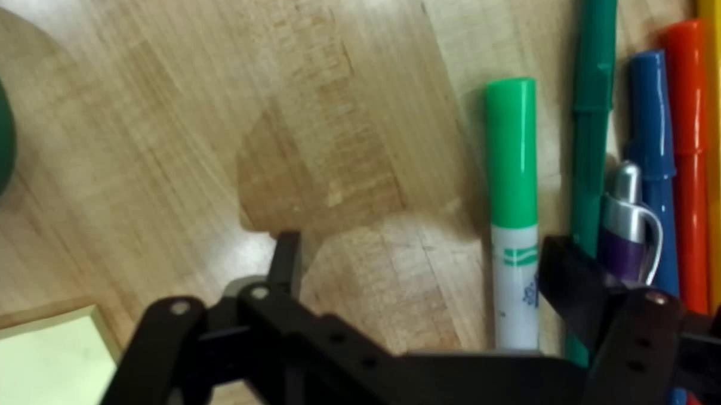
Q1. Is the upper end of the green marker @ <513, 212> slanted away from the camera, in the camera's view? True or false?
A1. false

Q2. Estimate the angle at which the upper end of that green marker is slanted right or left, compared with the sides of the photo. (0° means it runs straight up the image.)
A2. 1 degree left

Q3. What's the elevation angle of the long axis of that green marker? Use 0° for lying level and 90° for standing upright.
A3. 1 degree

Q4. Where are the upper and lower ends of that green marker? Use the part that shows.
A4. <509, 78> and <516, 349>

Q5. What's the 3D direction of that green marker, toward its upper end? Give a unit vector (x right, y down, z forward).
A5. x=-0.13, y=-0.94, z=-0.31

